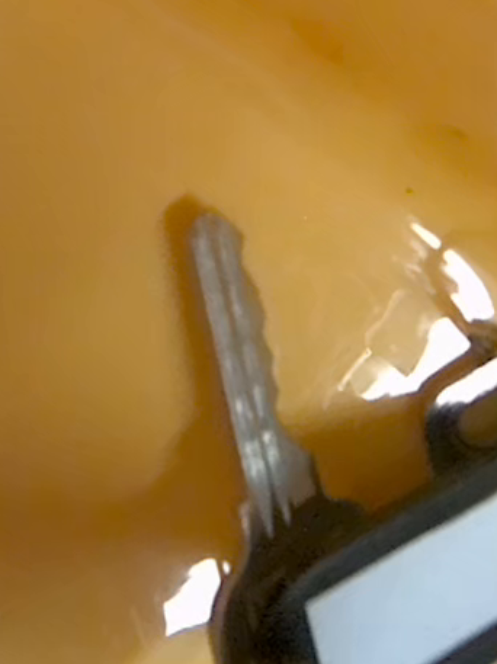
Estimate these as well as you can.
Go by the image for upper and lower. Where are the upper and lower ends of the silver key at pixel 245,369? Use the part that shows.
205,212 and 288,534
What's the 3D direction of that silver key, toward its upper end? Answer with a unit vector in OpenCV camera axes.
(-0.24, -0.88, -0.40)
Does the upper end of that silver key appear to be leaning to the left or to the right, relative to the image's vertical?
To the left
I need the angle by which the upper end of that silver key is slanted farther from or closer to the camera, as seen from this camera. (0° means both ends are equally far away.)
Closer to the camera by 26°
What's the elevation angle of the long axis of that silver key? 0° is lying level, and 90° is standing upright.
0°
